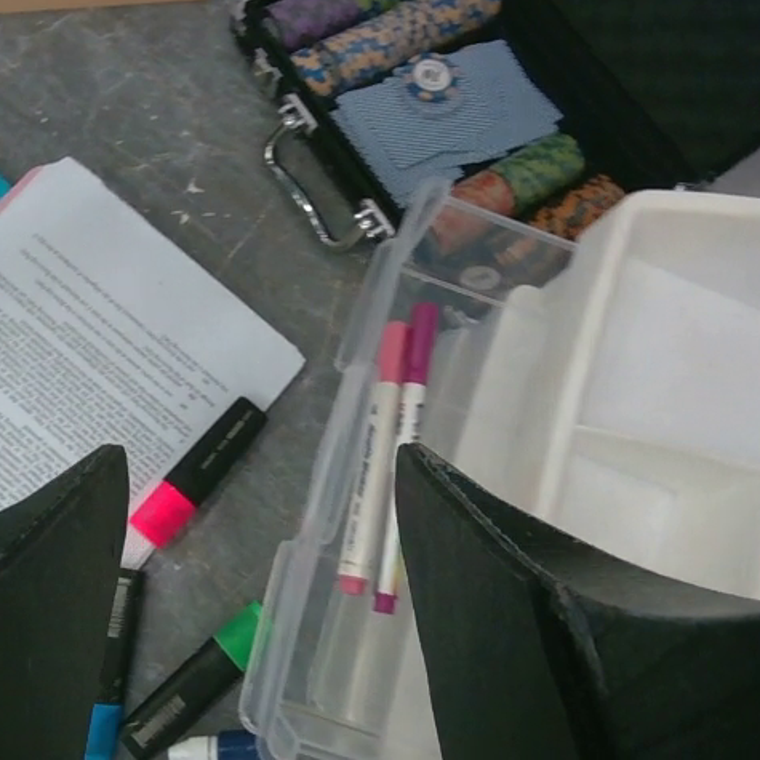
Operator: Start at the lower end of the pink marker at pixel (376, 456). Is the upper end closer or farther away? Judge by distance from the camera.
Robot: farther away
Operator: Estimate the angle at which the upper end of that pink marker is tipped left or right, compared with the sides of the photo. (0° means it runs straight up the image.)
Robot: 9° right
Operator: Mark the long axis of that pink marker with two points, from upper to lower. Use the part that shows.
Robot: (398, 322) and (354, 595)
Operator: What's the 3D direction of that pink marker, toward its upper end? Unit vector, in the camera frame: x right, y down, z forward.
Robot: (0.15, -0.94, 0.31)
